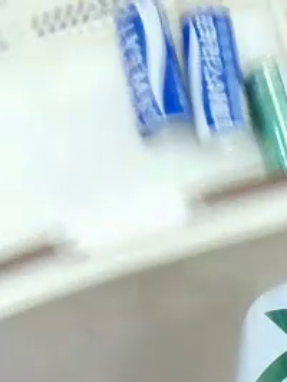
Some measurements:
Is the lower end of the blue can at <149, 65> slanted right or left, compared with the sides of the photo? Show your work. Ends: lower <166, 130>; upper <134, 0>
Result: right
